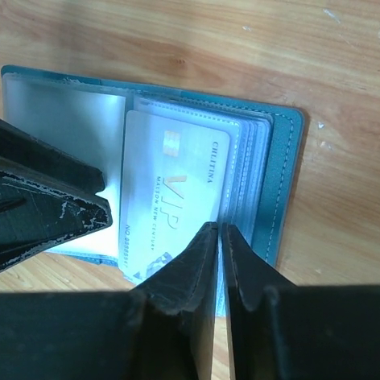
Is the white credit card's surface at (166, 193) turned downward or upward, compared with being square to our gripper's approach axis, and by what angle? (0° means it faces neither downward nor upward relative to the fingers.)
upward by 37 degrees
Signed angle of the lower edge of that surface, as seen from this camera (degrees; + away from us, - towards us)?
16
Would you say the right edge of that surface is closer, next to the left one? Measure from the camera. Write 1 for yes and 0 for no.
1
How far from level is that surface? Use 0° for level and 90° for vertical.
2 degrees
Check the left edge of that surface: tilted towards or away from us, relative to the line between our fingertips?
away from us
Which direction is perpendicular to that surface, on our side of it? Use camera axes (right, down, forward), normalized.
[-0.52, 0.21, -0.83]
